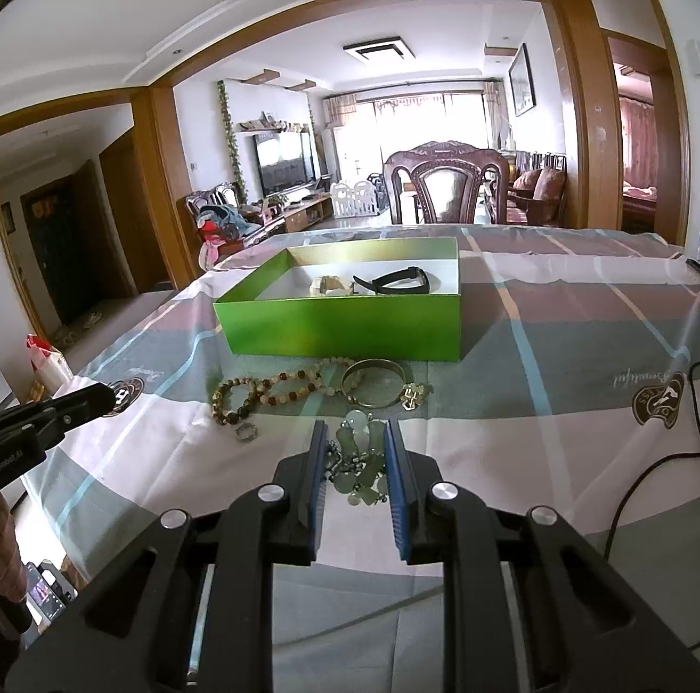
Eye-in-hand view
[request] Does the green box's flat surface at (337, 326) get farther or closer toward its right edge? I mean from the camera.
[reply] closer
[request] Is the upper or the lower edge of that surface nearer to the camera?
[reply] the upper edge
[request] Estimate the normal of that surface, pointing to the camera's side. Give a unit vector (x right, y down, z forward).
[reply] [-0.26, 0.58, -0.77]
